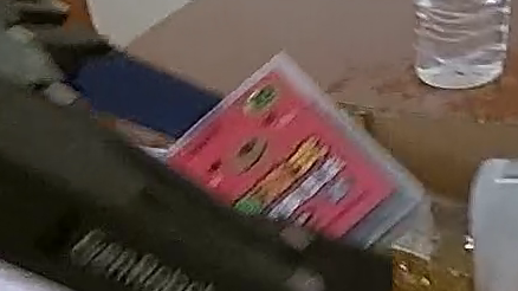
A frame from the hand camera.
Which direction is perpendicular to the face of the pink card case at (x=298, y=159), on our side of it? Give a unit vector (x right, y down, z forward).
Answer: (-0.45, -0.64, -0.62)
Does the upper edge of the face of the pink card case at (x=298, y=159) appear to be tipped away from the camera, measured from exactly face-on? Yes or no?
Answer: Yes.
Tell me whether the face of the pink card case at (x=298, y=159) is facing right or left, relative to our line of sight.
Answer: Left.
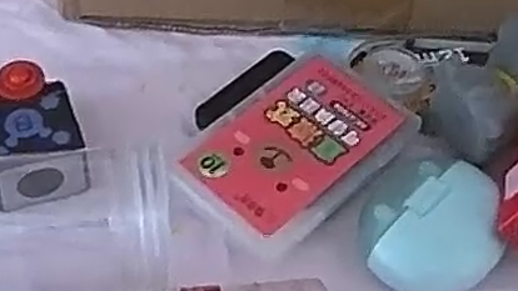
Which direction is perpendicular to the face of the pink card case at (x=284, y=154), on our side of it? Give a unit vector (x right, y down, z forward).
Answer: (0.07, -0.61, -0.79)
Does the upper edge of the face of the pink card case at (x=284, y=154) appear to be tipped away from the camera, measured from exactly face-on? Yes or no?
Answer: Yes.
